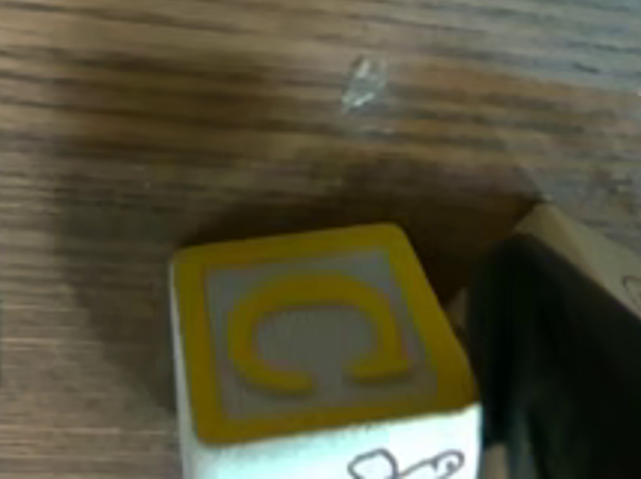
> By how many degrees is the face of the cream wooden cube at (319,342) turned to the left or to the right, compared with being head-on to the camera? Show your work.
Normal (right, down, forward): x=-0.04, y=-0.76, z=-0.65
Result: Left by 3°
